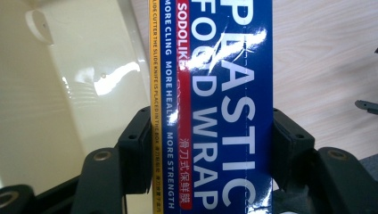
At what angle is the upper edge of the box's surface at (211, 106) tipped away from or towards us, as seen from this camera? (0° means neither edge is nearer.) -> towards by 1°
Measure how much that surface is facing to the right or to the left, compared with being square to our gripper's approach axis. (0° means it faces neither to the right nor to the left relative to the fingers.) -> right by 2°
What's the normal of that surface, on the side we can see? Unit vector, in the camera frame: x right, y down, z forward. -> x=0.03, y=0.02, z=-1.00
